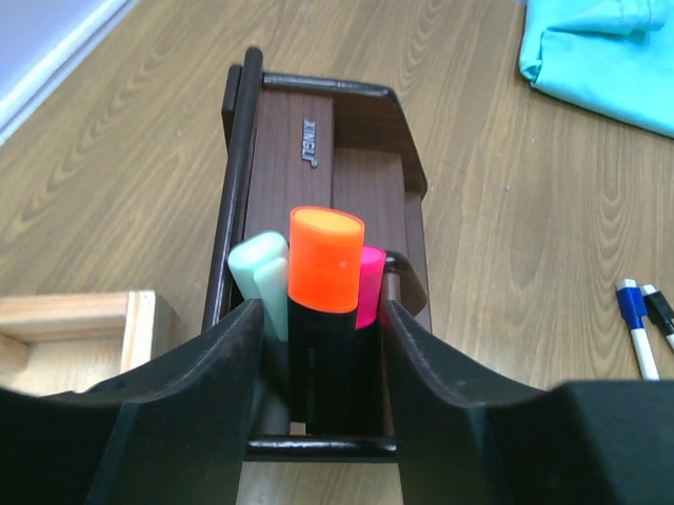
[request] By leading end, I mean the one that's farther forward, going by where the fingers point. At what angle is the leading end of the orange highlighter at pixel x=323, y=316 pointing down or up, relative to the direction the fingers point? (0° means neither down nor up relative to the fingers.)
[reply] 66° up.
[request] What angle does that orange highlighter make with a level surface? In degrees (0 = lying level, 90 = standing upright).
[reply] 51°.
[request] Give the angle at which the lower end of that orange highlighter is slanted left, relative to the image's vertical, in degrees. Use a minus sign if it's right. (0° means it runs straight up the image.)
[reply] 1
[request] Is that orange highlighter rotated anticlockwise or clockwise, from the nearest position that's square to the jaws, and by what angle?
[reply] 3° clockwise.
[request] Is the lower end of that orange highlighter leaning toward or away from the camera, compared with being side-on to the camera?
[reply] Away from the camera.
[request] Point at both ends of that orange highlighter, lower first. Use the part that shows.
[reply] x=320, y=433 and x=326, y=207
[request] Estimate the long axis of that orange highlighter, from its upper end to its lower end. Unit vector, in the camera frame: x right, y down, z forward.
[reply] (-0.04, 0.91, 0.42)
